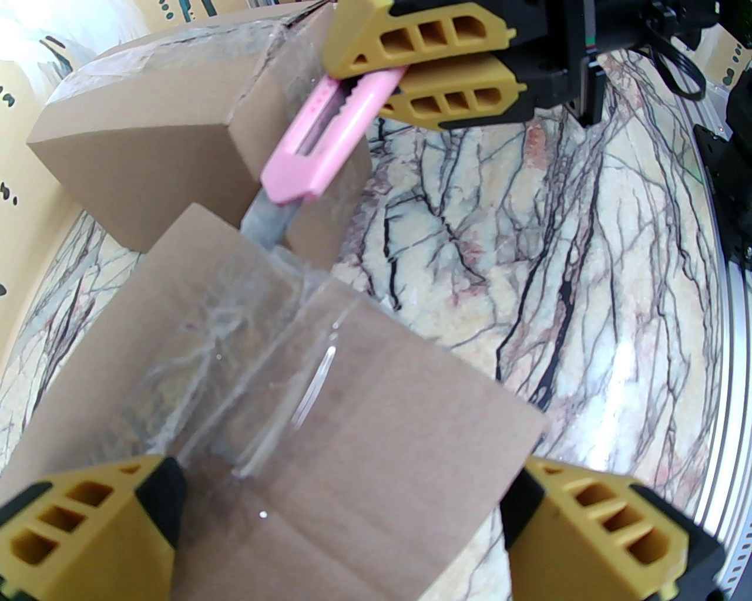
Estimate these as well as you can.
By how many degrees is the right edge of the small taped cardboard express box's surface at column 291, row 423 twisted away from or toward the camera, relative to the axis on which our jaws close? Toward the camera by 14°.
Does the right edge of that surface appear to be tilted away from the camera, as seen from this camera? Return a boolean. False
